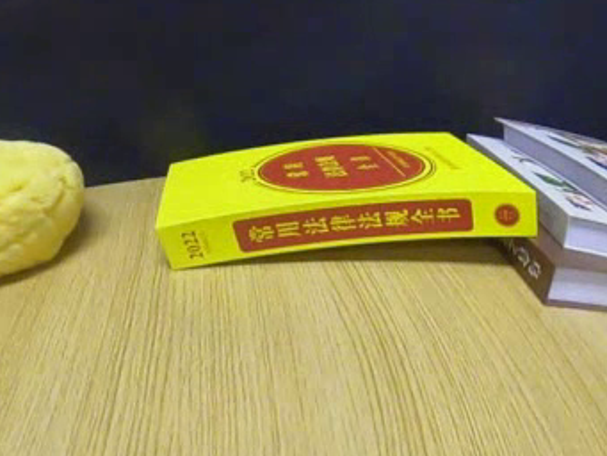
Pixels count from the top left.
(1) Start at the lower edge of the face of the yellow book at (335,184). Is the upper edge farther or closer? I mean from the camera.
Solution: farther
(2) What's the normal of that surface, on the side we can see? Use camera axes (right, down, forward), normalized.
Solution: (-0.17, -0.89, -0.43)
